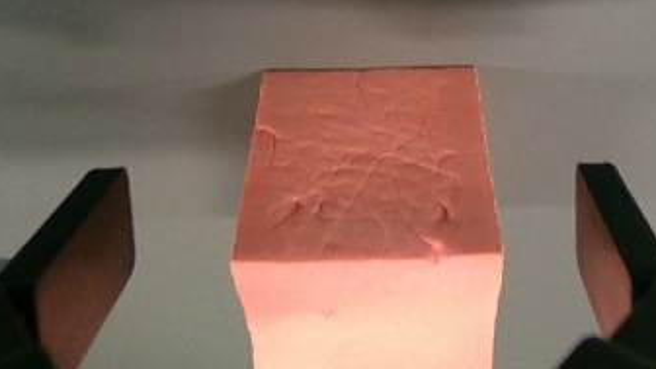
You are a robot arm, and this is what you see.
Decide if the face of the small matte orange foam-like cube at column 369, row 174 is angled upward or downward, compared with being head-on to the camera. Up.
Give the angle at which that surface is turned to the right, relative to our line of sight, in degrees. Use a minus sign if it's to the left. -4
